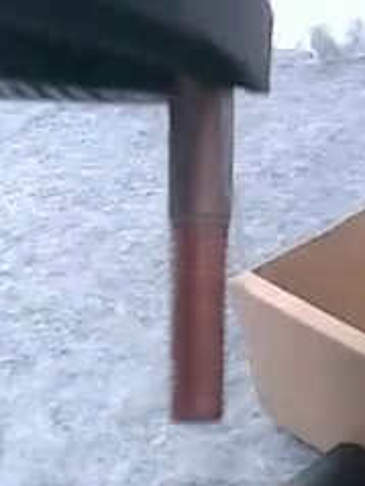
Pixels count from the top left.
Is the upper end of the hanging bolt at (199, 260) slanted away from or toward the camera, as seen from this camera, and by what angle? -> 3° away.
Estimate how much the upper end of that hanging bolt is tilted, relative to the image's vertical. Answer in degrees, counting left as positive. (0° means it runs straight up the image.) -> -1
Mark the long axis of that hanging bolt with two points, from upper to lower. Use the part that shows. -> (201, 81) and (197, 424)
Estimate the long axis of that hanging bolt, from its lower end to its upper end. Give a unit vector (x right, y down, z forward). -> x=0.02, y=-1.00, z=0.06
